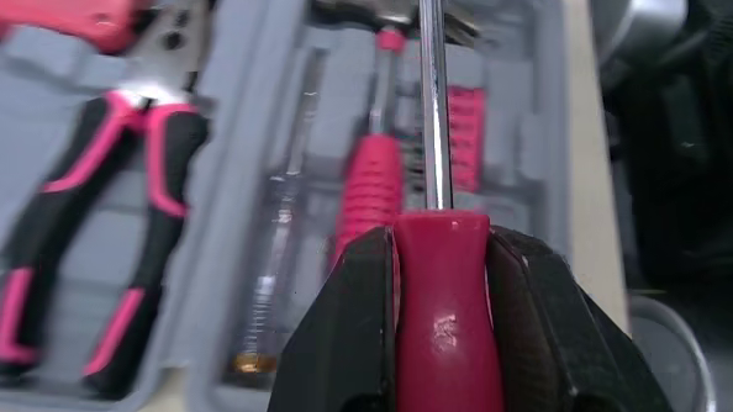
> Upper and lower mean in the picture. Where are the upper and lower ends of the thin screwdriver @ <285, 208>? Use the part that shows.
<317, 48> and <253, 374>
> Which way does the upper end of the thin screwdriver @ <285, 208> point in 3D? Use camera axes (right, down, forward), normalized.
[0.12, -0.93, 0.35]
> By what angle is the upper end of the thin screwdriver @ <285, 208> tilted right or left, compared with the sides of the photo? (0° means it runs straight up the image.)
11 deg right
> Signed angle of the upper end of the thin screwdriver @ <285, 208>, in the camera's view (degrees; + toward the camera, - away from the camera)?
-21
